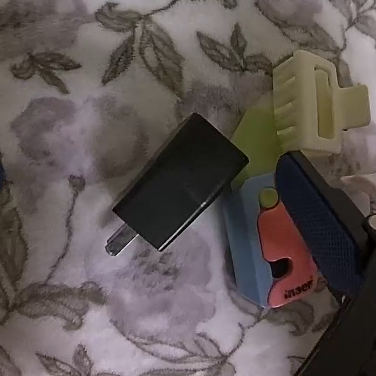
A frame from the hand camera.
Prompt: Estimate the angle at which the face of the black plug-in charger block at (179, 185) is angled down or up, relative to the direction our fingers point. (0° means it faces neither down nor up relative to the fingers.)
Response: 31 degrees up.

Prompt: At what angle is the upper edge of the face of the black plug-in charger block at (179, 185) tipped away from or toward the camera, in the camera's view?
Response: 6 degrees toward the camera.

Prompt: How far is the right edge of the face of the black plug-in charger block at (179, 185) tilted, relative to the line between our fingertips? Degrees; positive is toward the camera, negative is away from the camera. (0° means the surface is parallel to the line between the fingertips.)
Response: 0

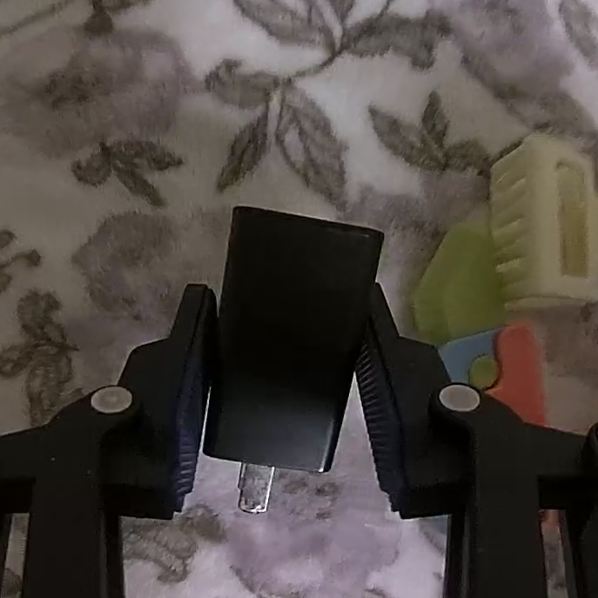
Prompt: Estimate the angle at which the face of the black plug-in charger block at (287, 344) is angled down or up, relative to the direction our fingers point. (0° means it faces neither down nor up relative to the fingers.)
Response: 14 degrees up.

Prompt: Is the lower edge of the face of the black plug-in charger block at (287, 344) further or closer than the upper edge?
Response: Further.

